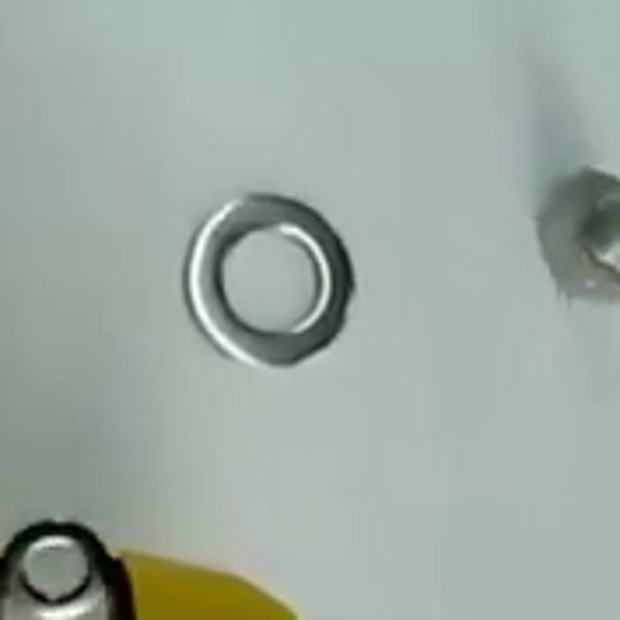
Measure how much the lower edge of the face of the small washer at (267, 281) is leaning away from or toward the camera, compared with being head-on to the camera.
Toward by 14°.
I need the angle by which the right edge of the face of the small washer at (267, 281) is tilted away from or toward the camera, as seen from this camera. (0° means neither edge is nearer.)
Away by 17°.
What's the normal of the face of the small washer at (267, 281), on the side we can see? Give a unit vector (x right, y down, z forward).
x=0.34, y=-0.20, z=-0.92
